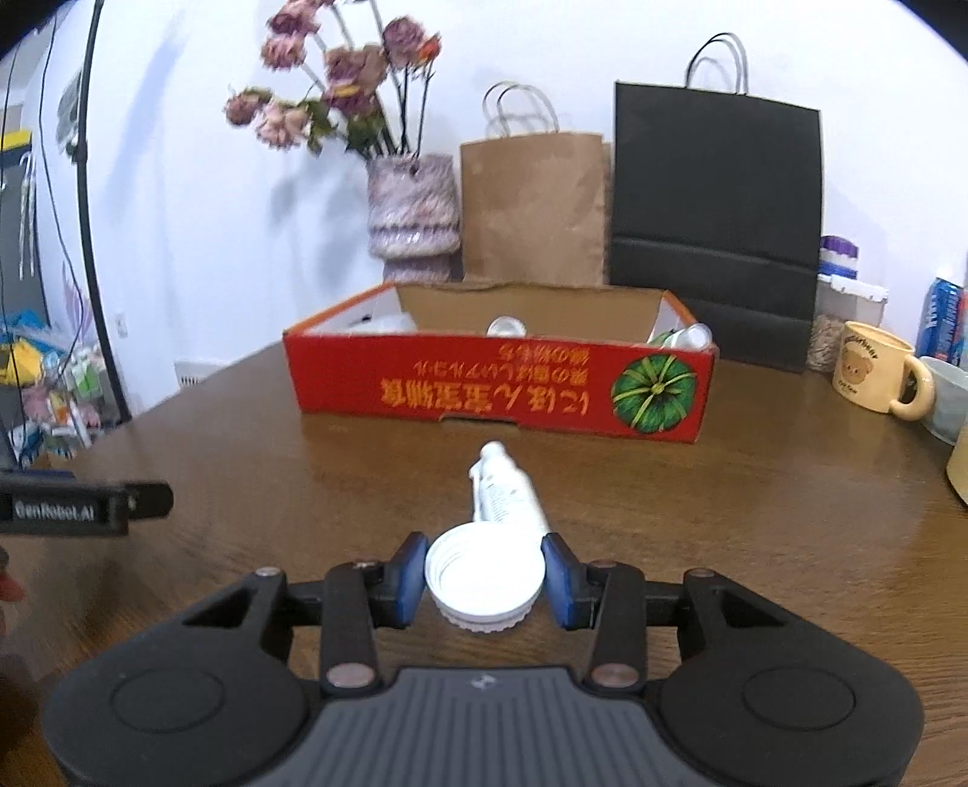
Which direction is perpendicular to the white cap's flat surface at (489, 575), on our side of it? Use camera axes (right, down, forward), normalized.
[-0.07, -0.86, -0.51]
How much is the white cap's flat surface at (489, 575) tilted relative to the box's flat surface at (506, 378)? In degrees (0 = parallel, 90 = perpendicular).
86 degrees
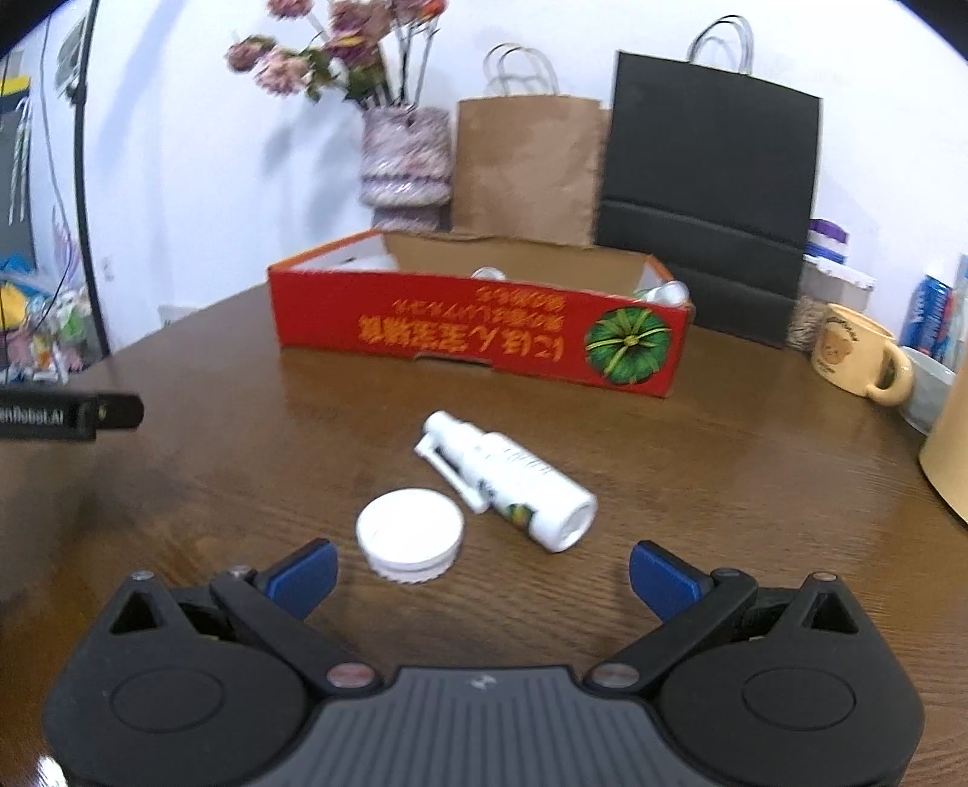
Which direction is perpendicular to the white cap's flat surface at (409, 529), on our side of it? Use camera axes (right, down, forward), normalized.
[0.07, -0.86, -0.51]
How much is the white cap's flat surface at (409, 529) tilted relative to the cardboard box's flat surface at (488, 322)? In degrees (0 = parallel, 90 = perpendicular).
89 degrees
